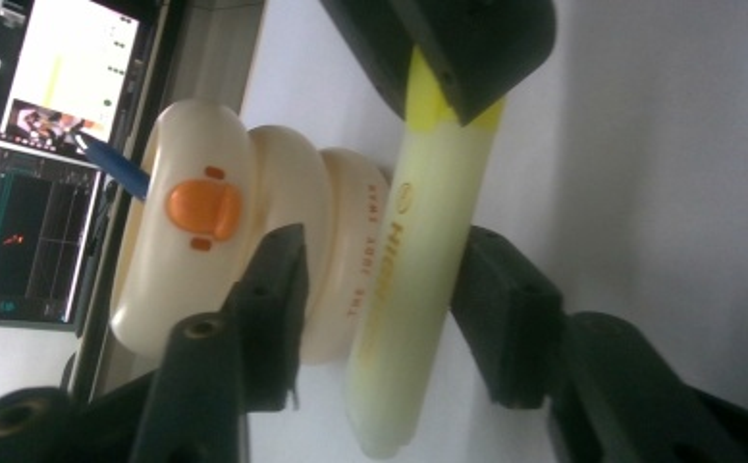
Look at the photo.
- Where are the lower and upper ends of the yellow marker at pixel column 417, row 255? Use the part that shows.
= column 371, row 456 and column 462, row 56
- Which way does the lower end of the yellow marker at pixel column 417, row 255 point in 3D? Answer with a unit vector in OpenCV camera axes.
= [-0.20, 0.97, 0.17]
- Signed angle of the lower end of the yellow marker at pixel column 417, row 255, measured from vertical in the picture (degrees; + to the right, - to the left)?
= -13
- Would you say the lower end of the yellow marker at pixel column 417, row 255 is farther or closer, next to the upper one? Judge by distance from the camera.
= Farther
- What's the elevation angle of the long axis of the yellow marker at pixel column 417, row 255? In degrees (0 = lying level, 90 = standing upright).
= 8 degrees
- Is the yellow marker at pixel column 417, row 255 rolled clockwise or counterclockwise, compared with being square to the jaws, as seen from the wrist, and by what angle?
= 11 degrees CW
